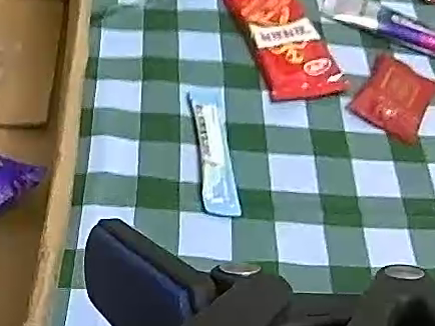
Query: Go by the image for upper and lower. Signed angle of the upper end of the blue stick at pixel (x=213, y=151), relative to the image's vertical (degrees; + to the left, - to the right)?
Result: 7
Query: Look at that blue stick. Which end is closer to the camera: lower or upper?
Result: The lower end.
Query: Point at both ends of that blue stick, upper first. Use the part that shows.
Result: (x=203, y=83) and (x=221, y=219)
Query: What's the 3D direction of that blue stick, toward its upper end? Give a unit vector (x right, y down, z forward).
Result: [-0.11, -0.74, 0.67]
